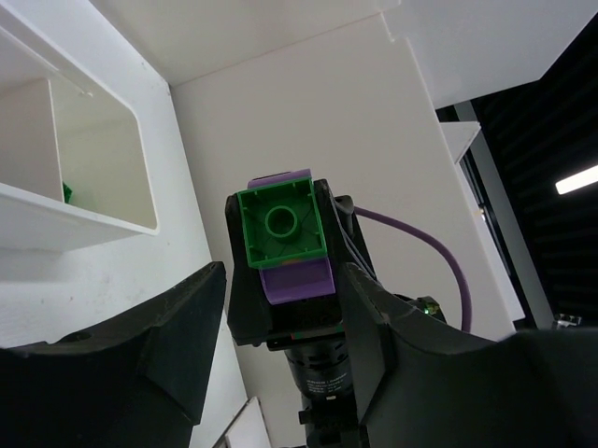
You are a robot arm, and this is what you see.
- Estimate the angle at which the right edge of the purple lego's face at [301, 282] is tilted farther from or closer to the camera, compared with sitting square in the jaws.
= 0 degrees.
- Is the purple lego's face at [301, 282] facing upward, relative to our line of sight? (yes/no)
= No.
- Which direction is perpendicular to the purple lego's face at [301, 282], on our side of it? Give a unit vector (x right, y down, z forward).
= [0.00, 0.43, -0.90]
